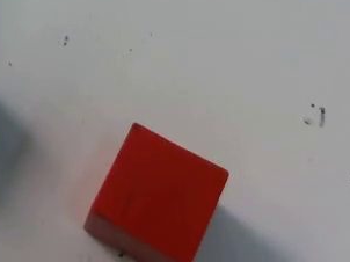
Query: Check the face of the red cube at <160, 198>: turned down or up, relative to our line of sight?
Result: up
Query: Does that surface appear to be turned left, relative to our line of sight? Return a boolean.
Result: false
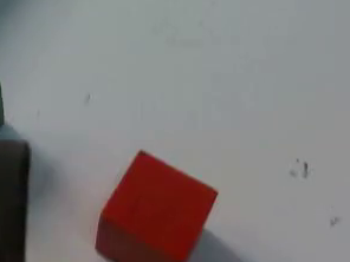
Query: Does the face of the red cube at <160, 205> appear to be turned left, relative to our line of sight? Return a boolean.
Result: false
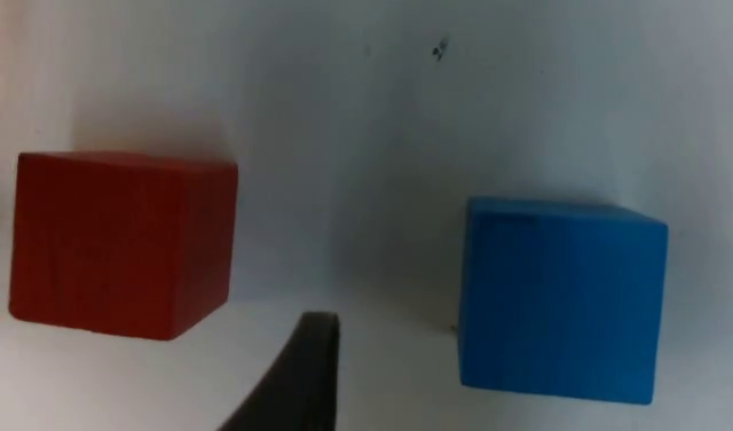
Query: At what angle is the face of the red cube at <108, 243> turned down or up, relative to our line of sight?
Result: down by 8 degrees
